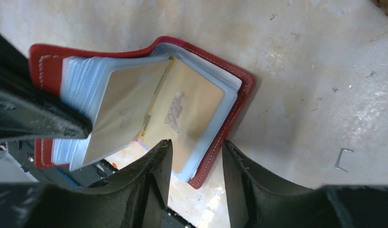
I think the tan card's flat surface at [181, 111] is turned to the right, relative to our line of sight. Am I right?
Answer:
Nope
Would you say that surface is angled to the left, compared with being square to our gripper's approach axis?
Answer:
Yep
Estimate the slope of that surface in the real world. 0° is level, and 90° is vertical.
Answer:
2 degrees
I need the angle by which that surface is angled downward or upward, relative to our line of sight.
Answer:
16 degrees downward
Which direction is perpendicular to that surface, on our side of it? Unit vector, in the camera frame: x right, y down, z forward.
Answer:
[-0.52, 0.23, -0.82]
